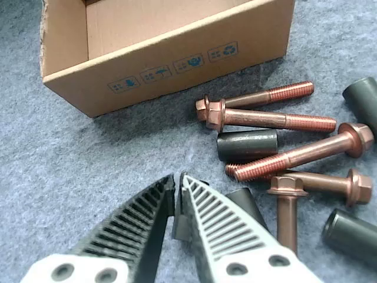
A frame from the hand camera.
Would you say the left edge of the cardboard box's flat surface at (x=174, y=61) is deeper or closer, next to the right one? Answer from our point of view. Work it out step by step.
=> Normal (right, down, forward): [0.20, 0.89, -0.40]
Result: Closer
